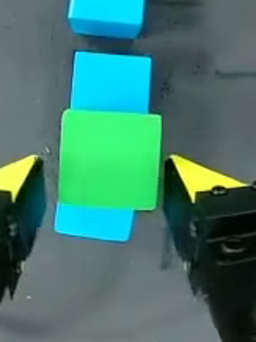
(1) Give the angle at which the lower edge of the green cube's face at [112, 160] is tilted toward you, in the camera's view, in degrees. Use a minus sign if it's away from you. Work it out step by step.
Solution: Normal (right, down, forward): [0.07, 0.19, -0.98]
Result: -9
